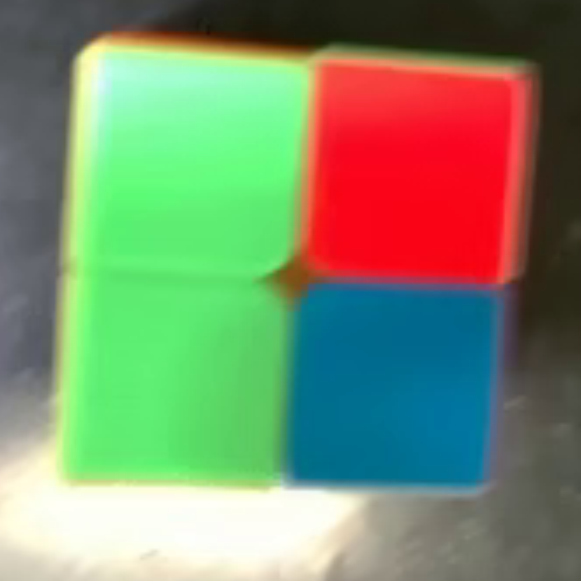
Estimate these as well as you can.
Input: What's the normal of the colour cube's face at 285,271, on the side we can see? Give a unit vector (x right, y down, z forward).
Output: [0.04, 0.17, -0.98]
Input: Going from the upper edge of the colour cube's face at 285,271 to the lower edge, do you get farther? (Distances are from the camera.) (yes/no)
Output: Yes
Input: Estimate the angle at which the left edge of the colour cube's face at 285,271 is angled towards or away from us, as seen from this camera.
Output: Towards us by 2 degrees
